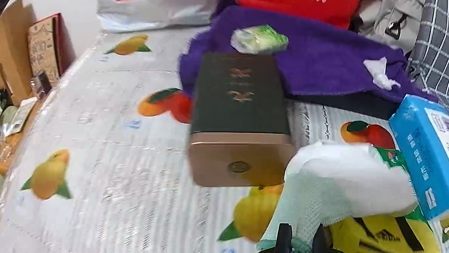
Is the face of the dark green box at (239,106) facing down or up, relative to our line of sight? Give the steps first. Normal (right, down, forward): (0.01, -0.65, -0.76)
Result: up
